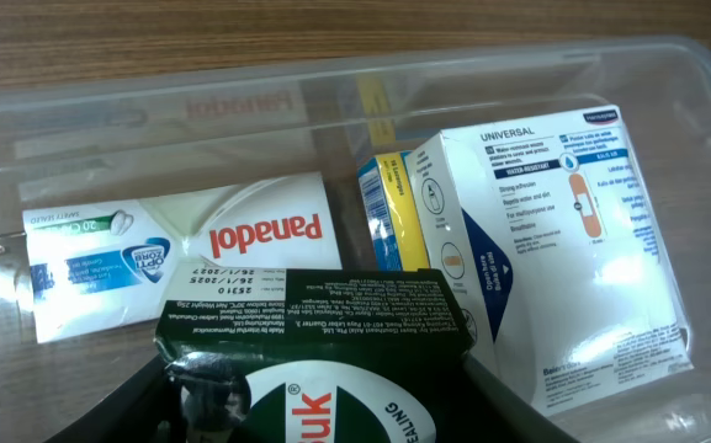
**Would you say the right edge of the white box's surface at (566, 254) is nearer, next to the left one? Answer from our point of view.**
No

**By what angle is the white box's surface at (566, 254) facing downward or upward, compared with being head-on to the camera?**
7° up

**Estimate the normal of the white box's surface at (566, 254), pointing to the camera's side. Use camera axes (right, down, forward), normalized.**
x=0.23, y=-0.17, z=-0.96

